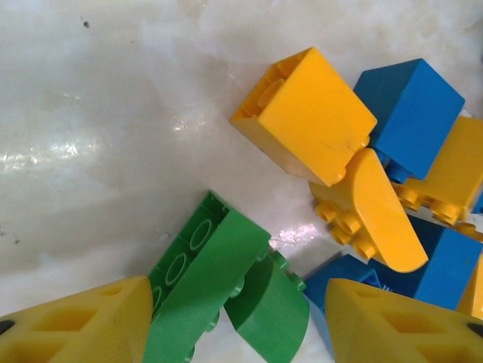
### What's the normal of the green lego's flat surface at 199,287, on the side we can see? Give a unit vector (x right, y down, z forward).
x=0.31, y=0.16, z=-0.94

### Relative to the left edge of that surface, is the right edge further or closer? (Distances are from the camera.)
Further

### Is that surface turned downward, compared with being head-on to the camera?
Yes

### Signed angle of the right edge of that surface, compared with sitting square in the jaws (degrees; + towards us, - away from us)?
-17

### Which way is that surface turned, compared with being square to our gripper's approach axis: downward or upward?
Up

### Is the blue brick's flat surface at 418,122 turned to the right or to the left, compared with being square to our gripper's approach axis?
Right

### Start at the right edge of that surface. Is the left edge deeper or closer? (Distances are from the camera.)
Closer

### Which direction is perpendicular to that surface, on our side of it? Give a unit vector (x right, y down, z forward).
x=0.32, y=0.16, z=-0.94

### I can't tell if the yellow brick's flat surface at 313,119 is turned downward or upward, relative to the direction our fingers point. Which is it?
Up

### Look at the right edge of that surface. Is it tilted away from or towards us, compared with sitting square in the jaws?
Away

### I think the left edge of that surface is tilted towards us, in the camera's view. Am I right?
Yes

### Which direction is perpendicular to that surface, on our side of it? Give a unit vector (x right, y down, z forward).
x=0.32, y=0.18, z=-0.93

